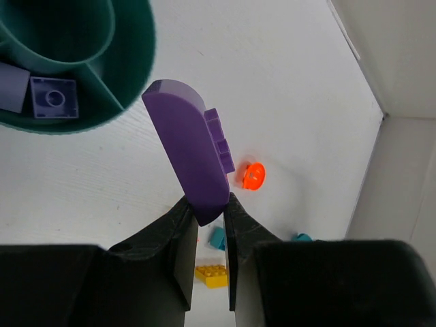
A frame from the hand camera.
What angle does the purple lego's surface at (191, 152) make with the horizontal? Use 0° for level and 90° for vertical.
43 deg
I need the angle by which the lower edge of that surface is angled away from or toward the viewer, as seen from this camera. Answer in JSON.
{"direction": "away", "degrees": 22}
